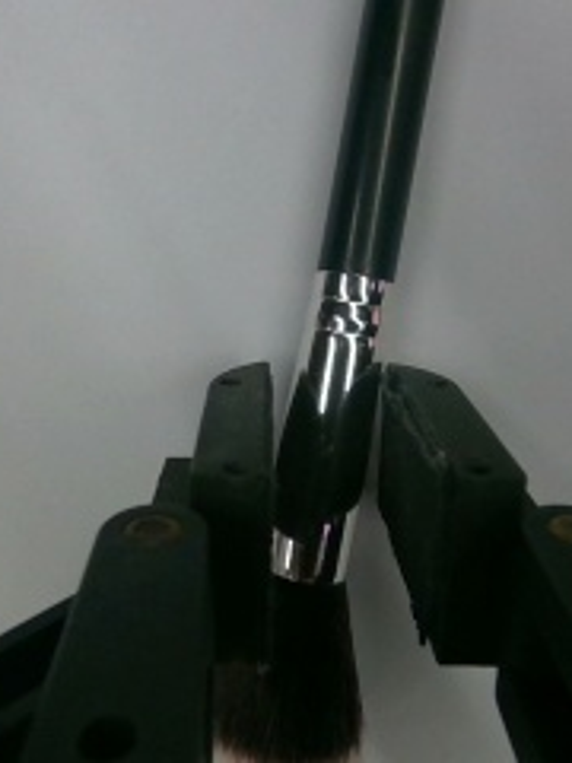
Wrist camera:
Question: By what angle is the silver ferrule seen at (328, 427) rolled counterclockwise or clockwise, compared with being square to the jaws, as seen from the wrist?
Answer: 8 degrees clockwise

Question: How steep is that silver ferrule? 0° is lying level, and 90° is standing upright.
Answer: 2 degrees

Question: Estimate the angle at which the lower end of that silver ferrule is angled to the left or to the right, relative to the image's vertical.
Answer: 9 degrees to the left

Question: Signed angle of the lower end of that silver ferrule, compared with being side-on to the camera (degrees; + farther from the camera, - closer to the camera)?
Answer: 5

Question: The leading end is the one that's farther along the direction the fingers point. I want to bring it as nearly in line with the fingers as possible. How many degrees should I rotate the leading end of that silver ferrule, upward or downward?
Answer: turn it 74 degrees downward

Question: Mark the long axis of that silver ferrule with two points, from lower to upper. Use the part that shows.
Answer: (305, 582) and (352, 275)

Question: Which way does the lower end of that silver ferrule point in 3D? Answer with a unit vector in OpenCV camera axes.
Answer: [-0.15, 0.99, 0.03]

